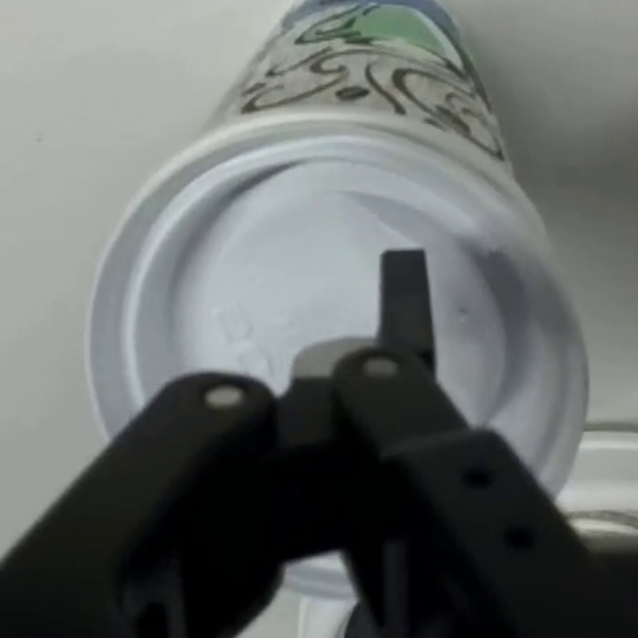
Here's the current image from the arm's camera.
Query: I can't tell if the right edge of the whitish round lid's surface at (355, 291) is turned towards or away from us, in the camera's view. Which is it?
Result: Towards.
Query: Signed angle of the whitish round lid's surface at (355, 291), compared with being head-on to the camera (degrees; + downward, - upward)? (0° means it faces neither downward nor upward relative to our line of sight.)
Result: 26
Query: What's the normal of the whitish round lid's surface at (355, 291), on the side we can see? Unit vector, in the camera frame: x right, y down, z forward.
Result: x=-0.22, y=0.45, z=-0.86
